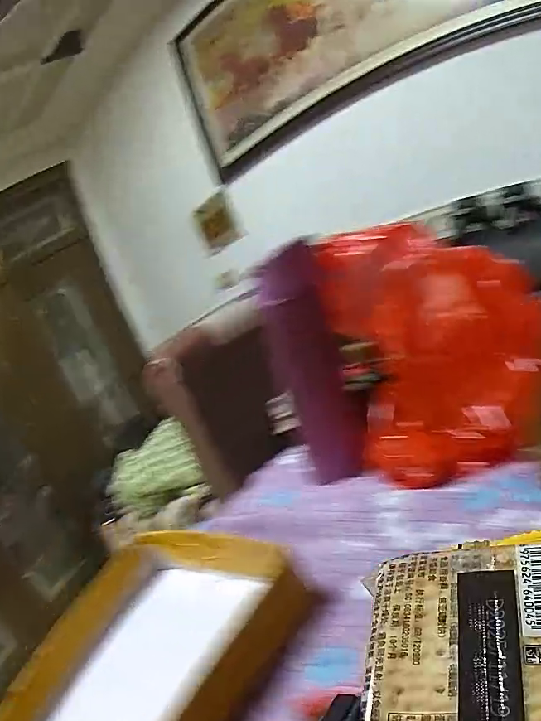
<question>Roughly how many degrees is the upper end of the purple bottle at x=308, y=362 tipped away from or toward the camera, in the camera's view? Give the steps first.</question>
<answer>Ends: upper x=274, y=247; lower x=348, y=477
Axis, lower to upper (right, down, forward): [-0.35, -0.94, -0.06]
Result: Toward by 6°</answer>
